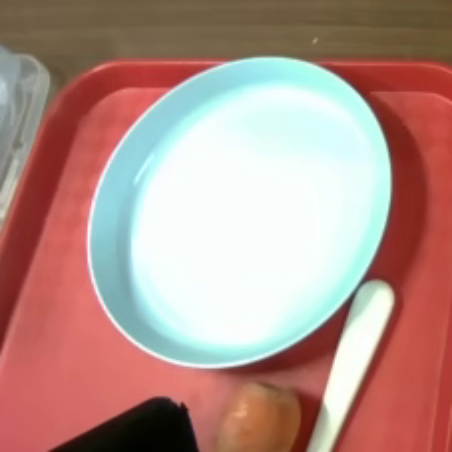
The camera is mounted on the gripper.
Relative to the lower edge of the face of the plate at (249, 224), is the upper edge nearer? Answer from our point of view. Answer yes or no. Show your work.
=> Normal (right, down, forward): (-0.51, -0.29, -0.81)
Result: No.
